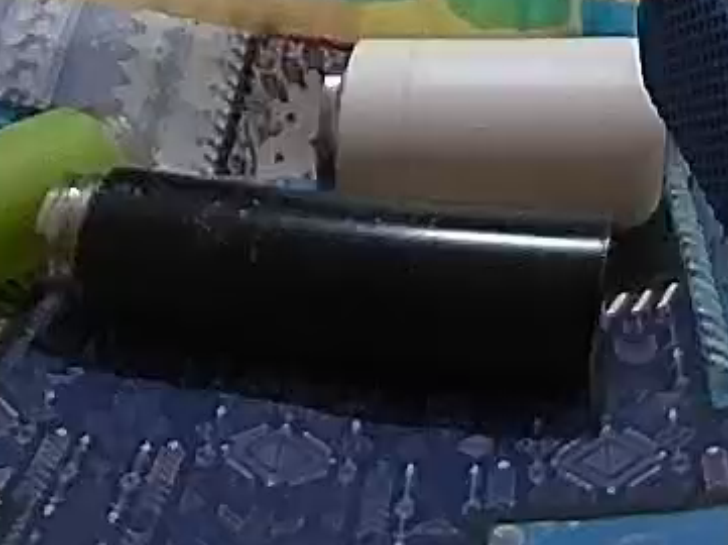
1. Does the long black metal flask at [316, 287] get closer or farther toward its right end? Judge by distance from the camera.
Closer
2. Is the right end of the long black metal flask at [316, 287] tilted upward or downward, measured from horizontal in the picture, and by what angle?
Down by 10°
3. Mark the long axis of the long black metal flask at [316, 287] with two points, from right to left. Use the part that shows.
[599, 324] and [37, 226]
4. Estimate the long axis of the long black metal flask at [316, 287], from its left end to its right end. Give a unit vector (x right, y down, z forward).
[0.97, 0.18, -0.15]
